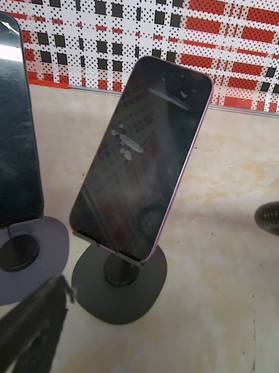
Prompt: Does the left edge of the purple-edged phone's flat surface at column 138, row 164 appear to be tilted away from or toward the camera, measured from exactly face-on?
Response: Away

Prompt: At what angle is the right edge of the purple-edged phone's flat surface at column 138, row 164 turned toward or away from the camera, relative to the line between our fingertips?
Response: Toward by 6°

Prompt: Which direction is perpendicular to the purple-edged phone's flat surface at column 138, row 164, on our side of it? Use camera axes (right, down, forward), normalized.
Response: (-0.27, -0.06, -0.96)

